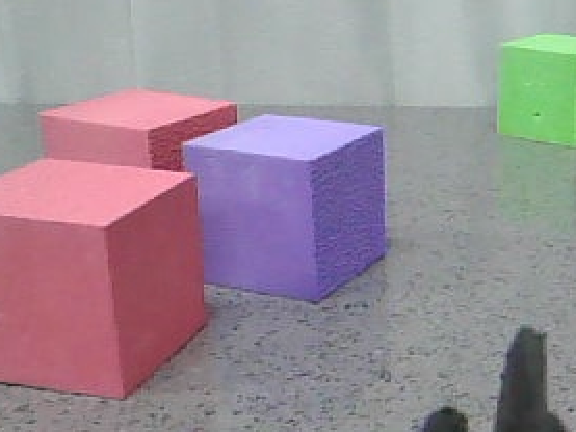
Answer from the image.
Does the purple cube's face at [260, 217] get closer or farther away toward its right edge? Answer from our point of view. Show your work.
Normal (right, down, forward): [-0.52, 0.31, -0.80]
Result: Closer.
